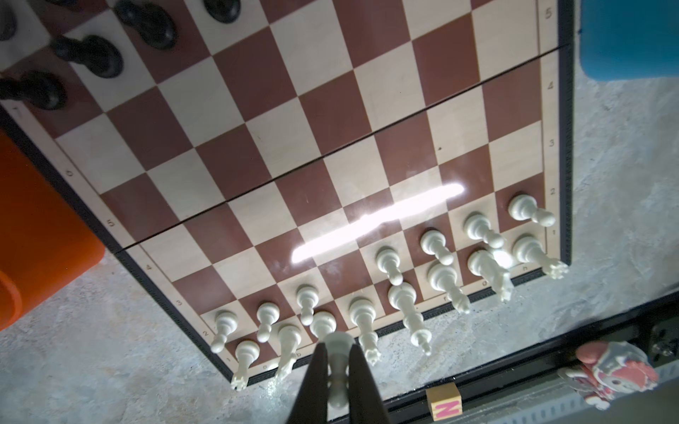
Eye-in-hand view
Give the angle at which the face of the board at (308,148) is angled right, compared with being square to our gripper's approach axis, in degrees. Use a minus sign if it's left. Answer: 3
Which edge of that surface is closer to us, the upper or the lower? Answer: The upper edge.
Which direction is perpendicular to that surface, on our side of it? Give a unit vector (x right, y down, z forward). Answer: [0.09, 0.38, -0.92]
